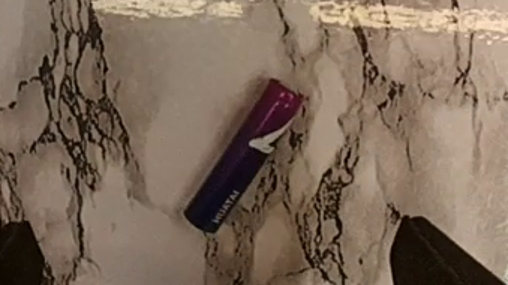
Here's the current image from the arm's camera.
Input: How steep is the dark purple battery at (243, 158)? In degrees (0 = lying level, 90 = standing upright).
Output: 0°
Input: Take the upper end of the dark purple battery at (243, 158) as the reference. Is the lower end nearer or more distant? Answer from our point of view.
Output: more distant
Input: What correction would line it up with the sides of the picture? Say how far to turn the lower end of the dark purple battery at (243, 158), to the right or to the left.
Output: turn it 34° right
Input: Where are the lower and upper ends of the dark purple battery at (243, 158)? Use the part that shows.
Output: (196, 227) and (288, 88)
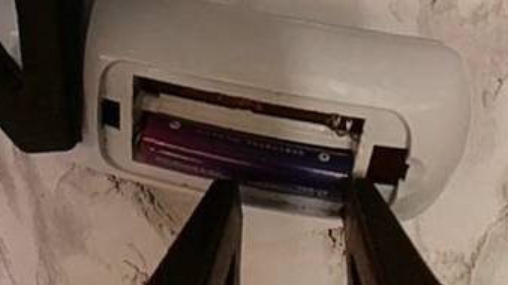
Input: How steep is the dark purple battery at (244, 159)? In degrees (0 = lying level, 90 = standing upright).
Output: 9°
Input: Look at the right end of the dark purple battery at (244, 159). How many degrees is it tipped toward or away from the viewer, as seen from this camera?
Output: 6° toward
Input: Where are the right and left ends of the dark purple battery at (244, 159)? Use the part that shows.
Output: (350, 180) and (139, 132)
